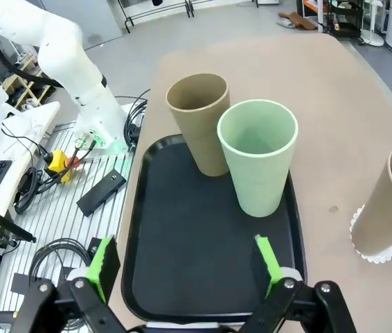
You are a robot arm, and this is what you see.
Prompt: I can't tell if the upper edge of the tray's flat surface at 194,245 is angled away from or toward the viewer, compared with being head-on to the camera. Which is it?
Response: Away.

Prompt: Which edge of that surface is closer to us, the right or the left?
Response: The right edge.

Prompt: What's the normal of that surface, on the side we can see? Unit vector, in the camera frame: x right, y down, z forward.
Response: (-0.22, -0.59, -0.78)

